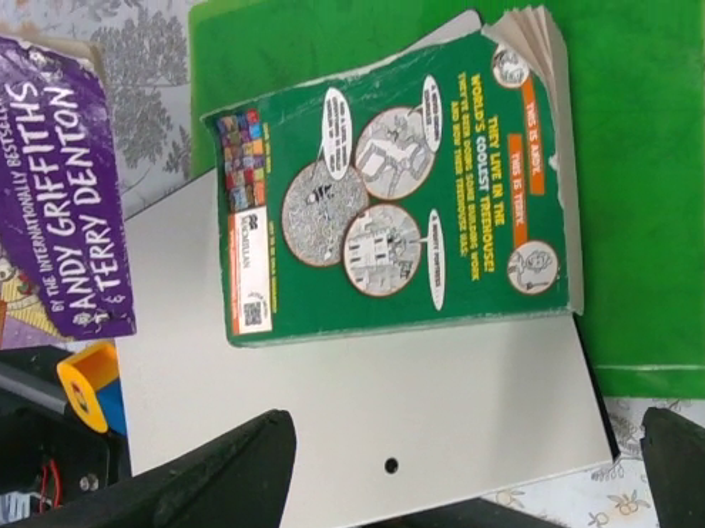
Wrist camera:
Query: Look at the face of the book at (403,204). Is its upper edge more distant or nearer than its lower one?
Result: more distant
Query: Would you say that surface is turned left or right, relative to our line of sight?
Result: left
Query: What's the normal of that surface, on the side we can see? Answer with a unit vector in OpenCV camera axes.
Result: [-0.58, -0.12, -0.80]
